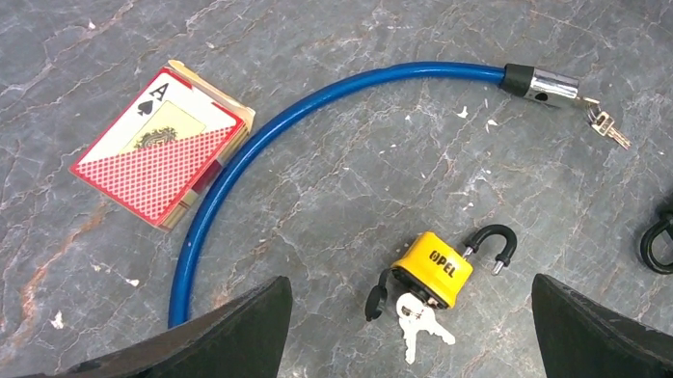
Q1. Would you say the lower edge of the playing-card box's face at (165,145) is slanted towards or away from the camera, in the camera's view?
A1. towards the camera

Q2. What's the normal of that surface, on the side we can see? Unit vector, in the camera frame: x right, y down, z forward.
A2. x=0.01, y=-0.26, z=-0.97

